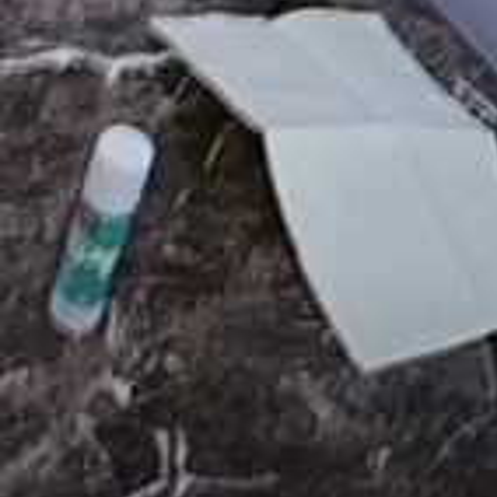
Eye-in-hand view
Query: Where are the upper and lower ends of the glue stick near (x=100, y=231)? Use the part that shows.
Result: (x=135, y=128) and (x=70, y=336)
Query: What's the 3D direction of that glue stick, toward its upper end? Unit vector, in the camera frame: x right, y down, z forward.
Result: (0.32, -0.70, -0.64)
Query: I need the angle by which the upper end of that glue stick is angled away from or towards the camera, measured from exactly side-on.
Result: Towards the camera by 42 degrees.
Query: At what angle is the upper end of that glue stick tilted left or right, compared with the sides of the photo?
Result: Right by 17 degrees.
